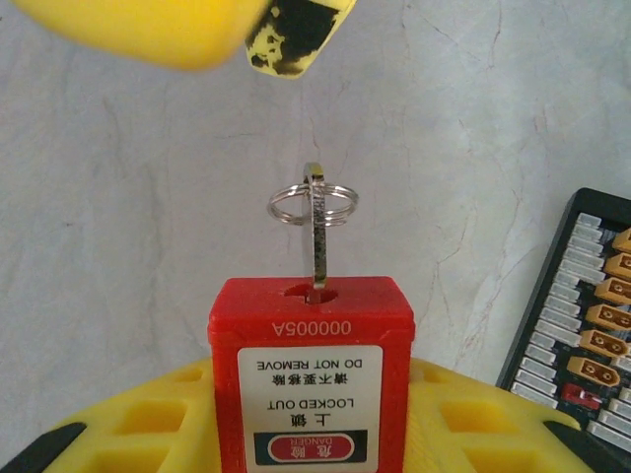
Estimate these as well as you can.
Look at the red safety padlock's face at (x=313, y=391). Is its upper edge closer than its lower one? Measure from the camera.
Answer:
Yes.
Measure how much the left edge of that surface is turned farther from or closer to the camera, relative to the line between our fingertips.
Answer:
Closer by 1°.
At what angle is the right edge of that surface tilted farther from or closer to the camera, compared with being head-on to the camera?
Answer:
Farther by 1°.
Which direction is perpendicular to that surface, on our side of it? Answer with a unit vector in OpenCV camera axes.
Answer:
[0.03, 0.24, -0.97]
